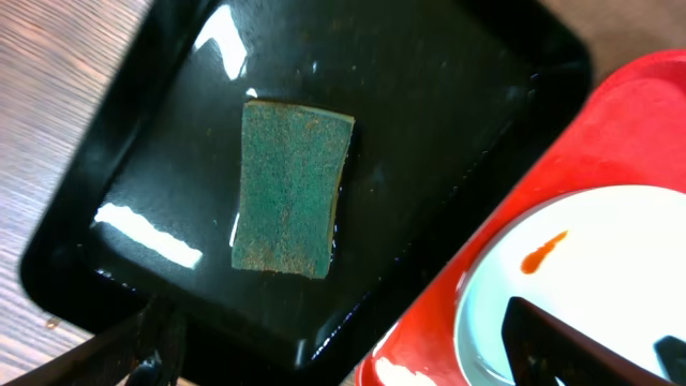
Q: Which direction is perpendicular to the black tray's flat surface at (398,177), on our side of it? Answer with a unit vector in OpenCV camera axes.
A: x=0.04, y=0.29, z=-0.96
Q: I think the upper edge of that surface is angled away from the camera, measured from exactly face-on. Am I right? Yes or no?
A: no
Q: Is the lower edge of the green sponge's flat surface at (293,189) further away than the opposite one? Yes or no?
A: yes
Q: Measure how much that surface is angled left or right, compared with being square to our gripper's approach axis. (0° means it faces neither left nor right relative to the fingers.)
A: right by 2 deg
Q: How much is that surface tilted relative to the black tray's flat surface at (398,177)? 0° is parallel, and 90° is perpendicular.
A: 2 deg
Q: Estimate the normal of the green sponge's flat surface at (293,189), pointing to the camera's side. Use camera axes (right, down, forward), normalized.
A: x=0.02, y=0.31, z=-0.95
